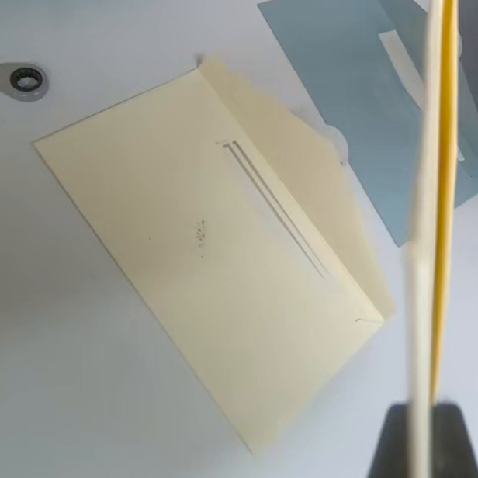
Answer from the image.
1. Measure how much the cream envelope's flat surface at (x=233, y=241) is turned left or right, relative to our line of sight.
8° right
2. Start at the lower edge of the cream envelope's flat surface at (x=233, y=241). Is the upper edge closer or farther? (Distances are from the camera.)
Farther
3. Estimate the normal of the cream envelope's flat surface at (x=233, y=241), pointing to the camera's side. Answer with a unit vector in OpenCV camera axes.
(0.14, -0.27, -0.95)
